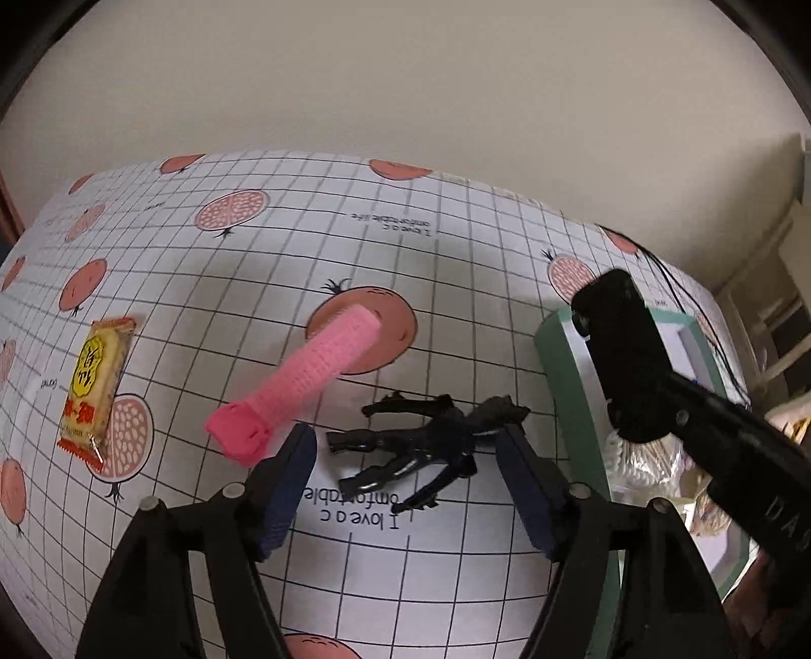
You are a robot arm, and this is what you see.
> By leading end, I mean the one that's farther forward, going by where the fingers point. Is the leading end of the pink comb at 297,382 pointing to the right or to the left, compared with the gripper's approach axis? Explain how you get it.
Ends: right 375,314; left 222,452
Axis, left to right (right, down, forward): x=0.60, y=-0.57, z=0.56
Fingers: x=-0.02, y=-0.20, z=0.98
Result: to the right
